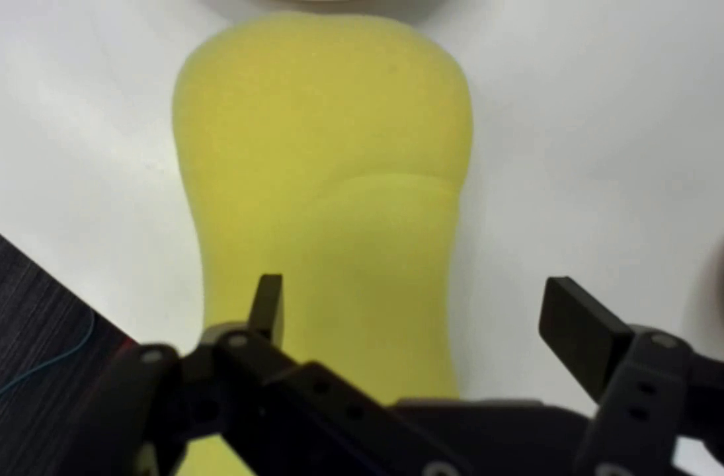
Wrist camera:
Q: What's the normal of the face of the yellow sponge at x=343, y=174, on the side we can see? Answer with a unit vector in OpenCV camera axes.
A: x=0.12, y=0.08, z=-0.99
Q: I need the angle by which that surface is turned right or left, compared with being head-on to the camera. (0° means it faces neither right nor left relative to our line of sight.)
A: 4 deg right
